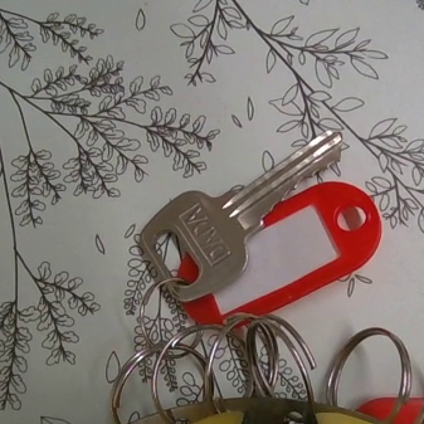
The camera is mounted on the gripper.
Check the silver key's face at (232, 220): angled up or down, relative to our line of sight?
up
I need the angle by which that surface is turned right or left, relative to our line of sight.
left by 9°
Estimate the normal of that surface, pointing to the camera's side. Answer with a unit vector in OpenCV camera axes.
[-0.18, -0.24, -0.95]
